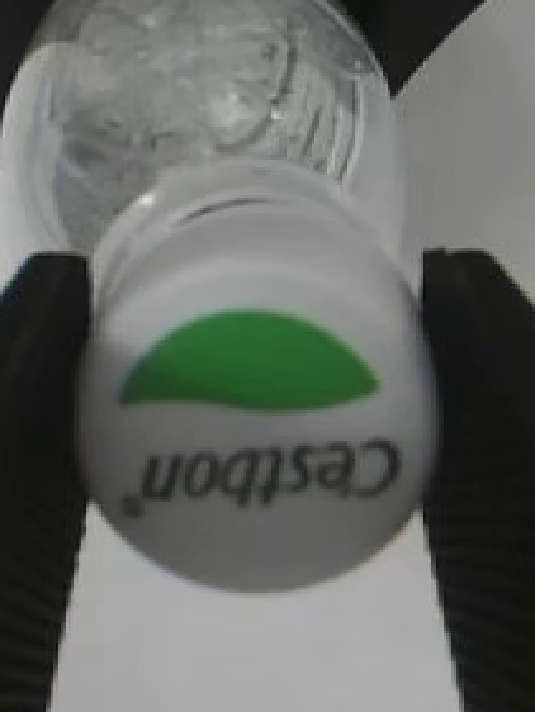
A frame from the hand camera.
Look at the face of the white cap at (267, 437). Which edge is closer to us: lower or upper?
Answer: the upper edge
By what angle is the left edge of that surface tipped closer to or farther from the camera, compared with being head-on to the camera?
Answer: 0°
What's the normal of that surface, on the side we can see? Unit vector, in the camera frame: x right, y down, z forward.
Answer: [0.00, 0.44, -0.90]
